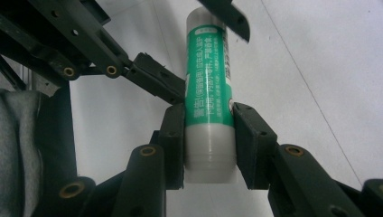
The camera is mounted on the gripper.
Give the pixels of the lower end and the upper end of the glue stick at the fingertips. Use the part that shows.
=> (212, 182) and (203, 7)
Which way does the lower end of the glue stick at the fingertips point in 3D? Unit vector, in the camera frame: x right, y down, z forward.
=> [0.02, 0.95, -0.32]
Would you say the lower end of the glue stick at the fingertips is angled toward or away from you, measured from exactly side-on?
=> Toward
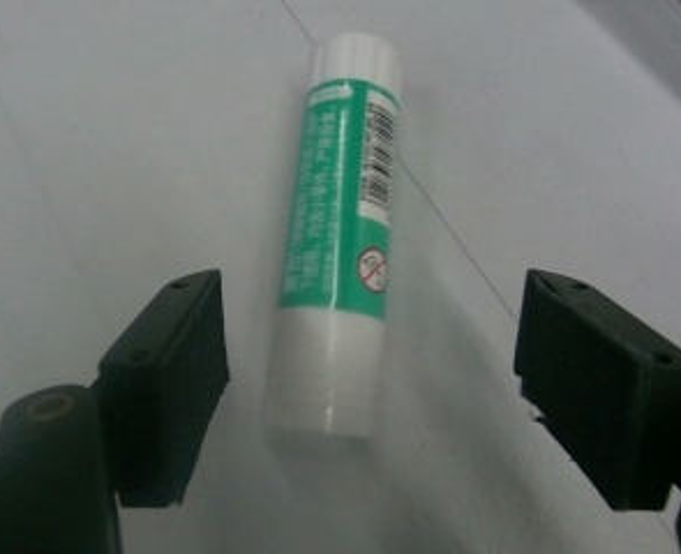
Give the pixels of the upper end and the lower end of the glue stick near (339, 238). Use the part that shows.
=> (357, 34) and (321, 431)
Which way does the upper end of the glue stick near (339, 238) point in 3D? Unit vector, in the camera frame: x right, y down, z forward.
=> [0.08, -0.96, 0.26]
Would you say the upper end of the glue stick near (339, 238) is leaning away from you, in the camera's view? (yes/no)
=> Yes
